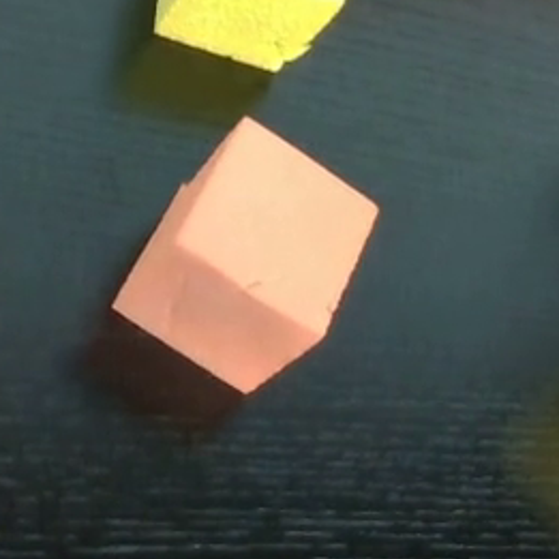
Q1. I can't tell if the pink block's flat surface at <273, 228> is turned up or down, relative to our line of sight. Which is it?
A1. up

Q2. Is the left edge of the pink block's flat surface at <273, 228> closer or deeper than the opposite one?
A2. closer

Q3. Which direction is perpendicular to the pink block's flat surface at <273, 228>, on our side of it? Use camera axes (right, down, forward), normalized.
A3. (0.43, -0.42, -0.80)

